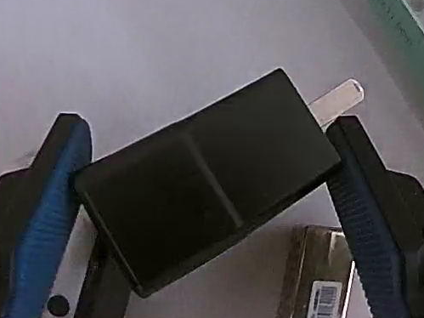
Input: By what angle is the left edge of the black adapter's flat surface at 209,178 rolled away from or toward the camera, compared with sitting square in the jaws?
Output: toward the camera by 4°
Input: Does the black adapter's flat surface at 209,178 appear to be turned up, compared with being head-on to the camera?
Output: yep
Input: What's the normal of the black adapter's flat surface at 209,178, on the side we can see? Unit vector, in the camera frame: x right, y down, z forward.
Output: [0.10, -0.29, -0.95]
